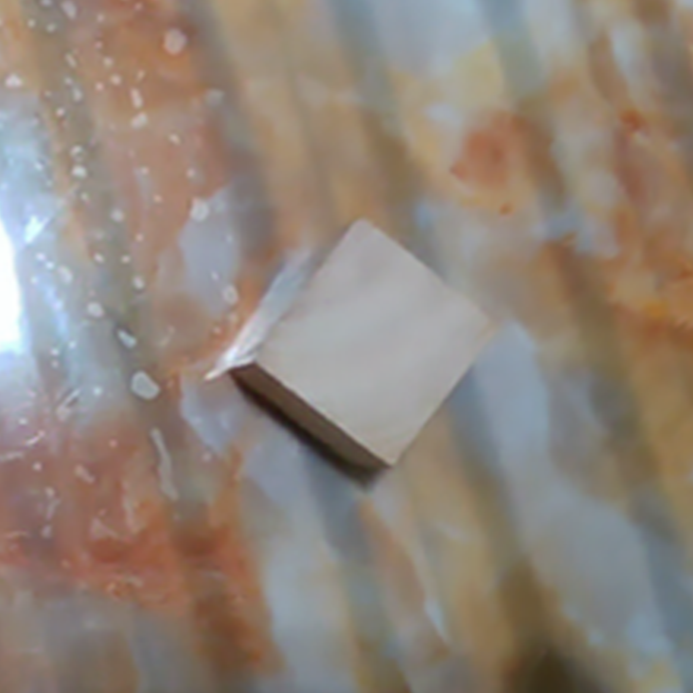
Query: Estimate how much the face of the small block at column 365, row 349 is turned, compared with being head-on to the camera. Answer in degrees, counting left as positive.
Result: -14
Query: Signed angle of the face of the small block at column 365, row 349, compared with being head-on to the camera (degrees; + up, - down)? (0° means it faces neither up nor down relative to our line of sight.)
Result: 2
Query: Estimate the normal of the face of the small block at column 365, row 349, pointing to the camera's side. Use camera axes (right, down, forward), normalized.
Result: [0.23, -0.03, -0.97]
